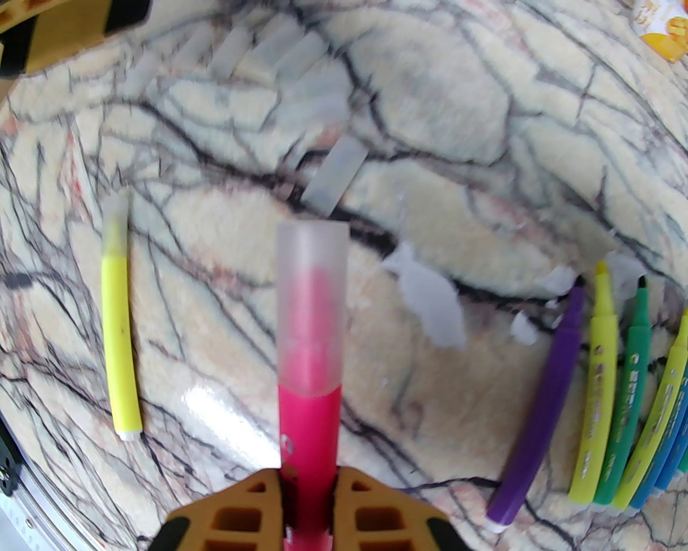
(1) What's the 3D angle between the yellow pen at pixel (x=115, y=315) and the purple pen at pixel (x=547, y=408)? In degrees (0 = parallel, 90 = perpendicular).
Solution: 28 degrees
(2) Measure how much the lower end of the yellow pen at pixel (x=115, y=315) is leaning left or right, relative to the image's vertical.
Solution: 3 degrees right
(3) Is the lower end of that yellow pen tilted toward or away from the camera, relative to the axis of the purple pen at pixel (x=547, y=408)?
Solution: toward the camera
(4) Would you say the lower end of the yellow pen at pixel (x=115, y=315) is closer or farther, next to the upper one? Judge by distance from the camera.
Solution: closer
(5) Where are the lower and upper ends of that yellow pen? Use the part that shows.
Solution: (x=131, y=440) and (x=117, y=189)
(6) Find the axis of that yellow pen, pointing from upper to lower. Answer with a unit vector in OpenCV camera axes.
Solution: [0.16, 0.97, -0.20]
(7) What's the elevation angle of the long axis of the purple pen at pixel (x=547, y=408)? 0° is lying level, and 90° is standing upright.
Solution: 1 degree
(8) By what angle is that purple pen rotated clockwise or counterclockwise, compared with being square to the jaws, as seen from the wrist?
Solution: 23 degrees clockwise
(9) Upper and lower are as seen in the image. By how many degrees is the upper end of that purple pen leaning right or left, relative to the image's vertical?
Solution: 20 degrees right
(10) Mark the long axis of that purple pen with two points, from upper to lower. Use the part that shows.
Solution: (x=580, y=276) and (x=489, y=530)
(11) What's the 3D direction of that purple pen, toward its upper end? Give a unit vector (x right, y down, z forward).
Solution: [0.31, -0.94, 0.13]
